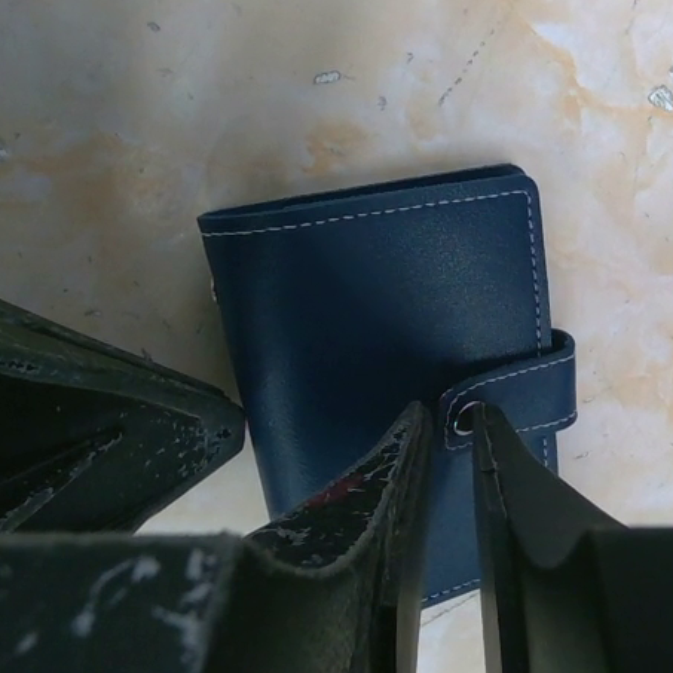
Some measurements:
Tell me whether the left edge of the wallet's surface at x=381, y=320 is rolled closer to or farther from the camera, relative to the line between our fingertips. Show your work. Normal (right, down, forward): x=0.12, y=0.26, z=-0.96
Line between the fingertips: x=0.98, y=0.01, z=-0.19
Result: closer
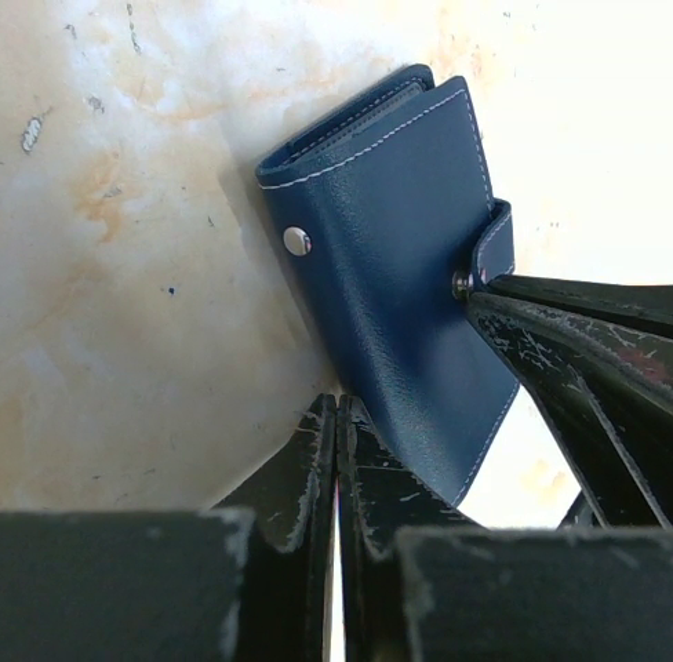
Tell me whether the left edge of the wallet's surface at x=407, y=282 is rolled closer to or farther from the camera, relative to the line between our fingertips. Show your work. Normal (right, down, forward): x=0.73, y=0.10, z=-0.67
Line between the fingertips: x=1.00, y=0.00, z=0.00
Result: closer
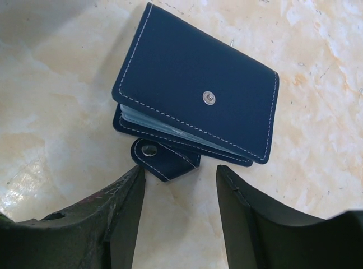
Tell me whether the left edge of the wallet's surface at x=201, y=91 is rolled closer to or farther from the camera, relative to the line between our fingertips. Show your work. Normal (right, down, forward): x=0.42, y=-0.22, z=-0.88
Line between the fingertips: x=1.00, y=0.01, z=-0.02
Result: closer
